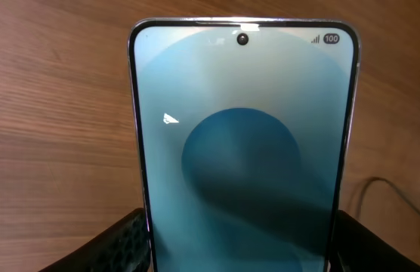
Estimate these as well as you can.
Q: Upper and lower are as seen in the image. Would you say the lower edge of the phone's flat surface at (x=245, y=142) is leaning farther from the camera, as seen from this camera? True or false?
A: true
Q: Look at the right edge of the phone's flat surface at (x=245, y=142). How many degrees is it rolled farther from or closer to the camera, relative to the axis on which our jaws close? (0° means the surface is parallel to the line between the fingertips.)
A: 1 deg closer
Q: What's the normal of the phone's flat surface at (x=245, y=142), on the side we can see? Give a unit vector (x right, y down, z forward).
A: [-0.14, 0.27, -0.95]
